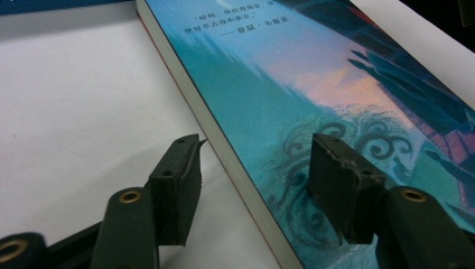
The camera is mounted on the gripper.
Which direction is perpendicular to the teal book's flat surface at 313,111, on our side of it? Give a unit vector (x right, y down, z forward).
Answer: [0.23, -0.46, -0.86]
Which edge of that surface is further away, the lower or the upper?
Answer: upper
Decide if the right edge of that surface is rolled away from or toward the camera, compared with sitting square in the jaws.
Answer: away
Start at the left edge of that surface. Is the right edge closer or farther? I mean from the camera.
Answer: farther
